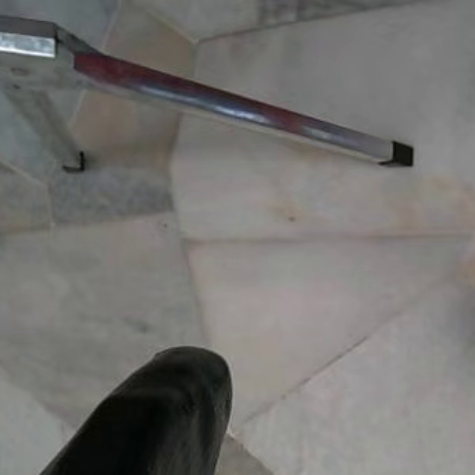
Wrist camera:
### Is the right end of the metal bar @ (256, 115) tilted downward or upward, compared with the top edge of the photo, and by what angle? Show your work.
Ends: right (414, 159); left (73, 65)
Result: 15 deg down

